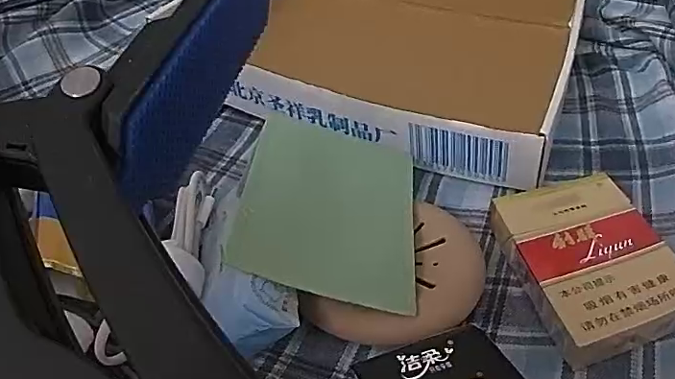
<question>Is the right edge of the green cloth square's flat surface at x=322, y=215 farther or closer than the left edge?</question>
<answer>farther</answer>
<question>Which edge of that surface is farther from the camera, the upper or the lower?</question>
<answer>upper</answer>
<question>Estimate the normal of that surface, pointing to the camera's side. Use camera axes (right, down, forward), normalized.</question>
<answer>[0.31, -0.61, -0.73]</answer>
